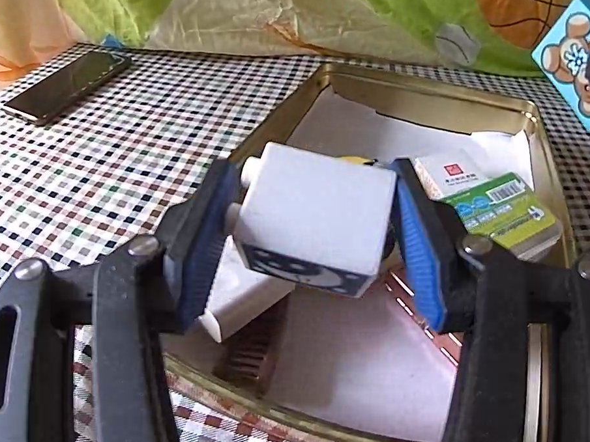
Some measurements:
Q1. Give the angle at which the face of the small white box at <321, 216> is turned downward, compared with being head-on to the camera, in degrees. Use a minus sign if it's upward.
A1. -22

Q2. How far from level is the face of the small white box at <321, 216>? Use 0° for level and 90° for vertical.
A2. 23 deg

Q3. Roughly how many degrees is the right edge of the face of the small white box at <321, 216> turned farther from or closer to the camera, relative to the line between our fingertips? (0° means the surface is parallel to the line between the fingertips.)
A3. 0 deg

